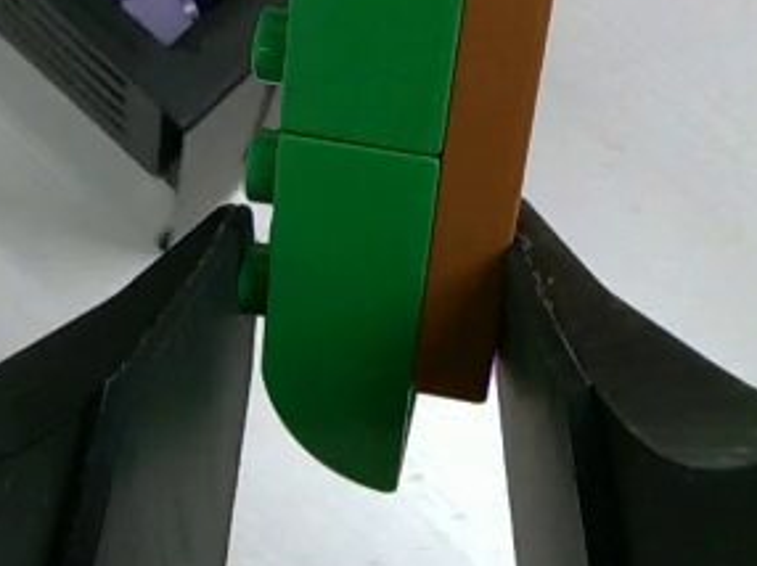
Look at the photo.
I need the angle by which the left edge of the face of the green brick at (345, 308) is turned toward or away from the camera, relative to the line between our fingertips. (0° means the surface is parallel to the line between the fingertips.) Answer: away from the camera by 5°
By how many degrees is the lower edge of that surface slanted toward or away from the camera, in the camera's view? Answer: away from the camera by 33°
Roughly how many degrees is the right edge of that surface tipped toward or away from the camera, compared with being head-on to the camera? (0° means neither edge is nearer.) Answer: toward the camera by 10°
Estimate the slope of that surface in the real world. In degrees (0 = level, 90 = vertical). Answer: 47°
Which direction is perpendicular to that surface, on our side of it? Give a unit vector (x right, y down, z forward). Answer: (-0.12, 0.51, -0.85)
